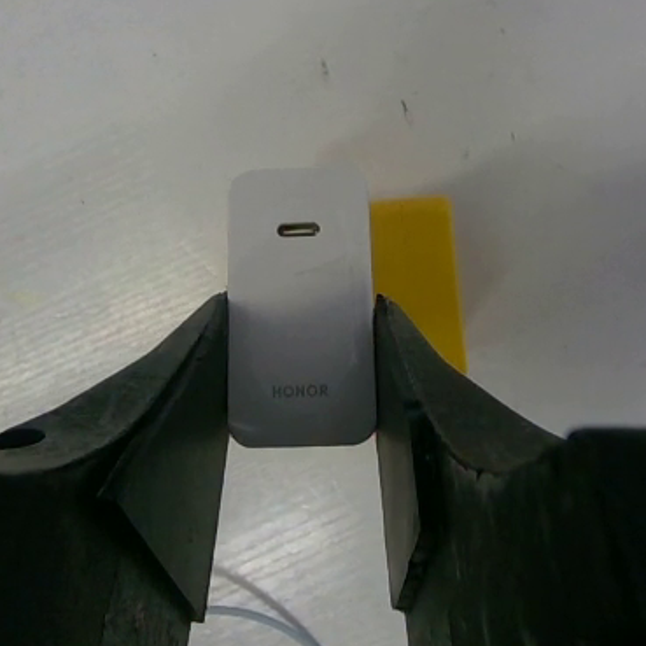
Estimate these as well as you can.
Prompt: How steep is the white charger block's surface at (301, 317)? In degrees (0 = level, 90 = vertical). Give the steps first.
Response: Normal (right, down, forward): (0.01, -0.07, -1.00)
Up: (-0.05, 0.08, -1.00)
Result: 9 degrees.

